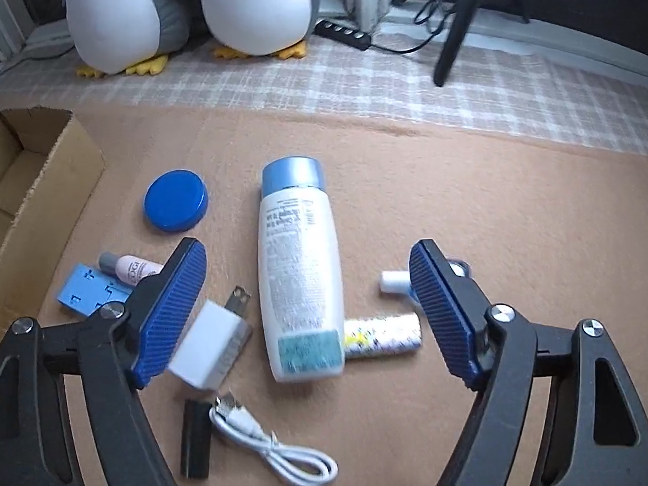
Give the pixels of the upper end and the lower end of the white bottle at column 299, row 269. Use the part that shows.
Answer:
column 291, row 157 and column 309, row 380
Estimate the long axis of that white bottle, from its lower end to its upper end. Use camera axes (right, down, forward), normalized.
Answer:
[-0.11, -0.90, 0.43]
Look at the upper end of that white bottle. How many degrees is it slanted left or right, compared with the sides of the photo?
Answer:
left by 5°
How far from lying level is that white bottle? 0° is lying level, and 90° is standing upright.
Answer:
1°
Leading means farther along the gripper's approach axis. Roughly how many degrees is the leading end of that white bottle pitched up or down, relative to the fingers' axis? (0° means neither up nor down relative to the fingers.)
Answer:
up by 34°
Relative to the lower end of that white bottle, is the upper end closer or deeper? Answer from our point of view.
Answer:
deeper
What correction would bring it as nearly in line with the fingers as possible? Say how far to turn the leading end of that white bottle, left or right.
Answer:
turn it right by 6°
